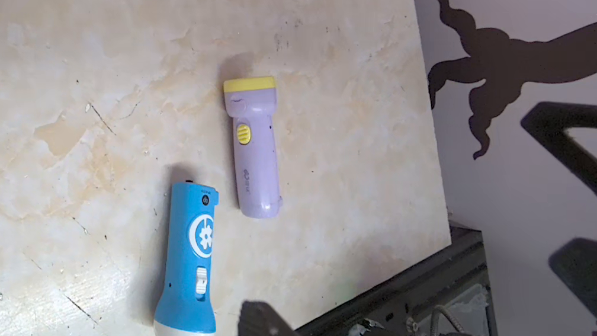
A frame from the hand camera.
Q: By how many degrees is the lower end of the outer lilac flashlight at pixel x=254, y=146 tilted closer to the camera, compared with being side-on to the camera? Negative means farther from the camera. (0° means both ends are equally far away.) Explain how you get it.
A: Ends: lower x=261, y=217; upper x=248, y=77
Axis, upper to lower (right, down, forward): [0.06, 0.98, 0.20]
Result: -9
